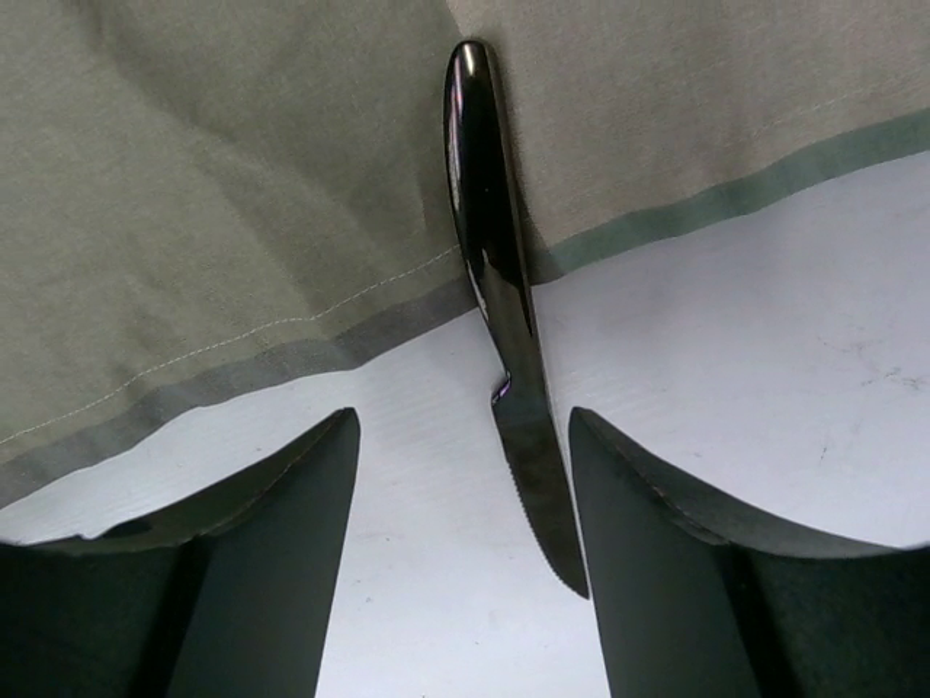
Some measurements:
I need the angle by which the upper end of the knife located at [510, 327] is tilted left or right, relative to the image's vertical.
12 degrees left
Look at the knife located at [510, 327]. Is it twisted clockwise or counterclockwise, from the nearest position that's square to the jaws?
counterclockwise
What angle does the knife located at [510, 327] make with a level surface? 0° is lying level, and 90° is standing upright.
1 degree
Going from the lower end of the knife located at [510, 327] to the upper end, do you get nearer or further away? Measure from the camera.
nearer
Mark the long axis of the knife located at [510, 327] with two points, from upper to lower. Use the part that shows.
[450, 45] and [568, 600]
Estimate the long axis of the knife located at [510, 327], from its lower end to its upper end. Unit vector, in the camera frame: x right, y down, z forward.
x=-0.22, y=-0.80, z=-0.56
